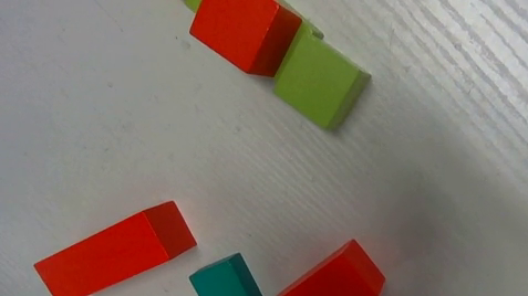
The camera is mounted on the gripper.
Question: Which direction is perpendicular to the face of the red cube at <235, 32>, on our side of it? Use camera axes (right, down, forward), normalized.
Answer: [-0.39, 0.08, -0.92]

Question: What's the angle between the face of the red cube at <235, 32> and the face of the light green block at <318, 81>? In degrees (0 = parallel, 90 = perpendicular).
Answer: 1°

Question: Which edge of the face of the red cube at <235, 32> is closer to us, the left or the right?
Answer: Right

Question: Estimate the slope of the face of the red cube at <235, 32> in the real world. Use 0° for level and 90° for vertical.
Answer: 1°

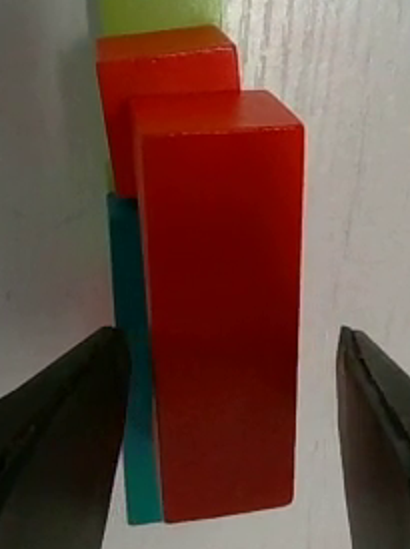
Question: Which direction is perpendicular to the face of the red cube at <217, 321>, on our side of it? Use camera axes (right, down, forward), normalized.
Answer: [0.12, 0.41, -0.90]

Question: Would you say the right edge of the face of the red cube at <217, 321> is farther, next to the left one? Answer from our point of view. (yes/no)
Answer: Yes

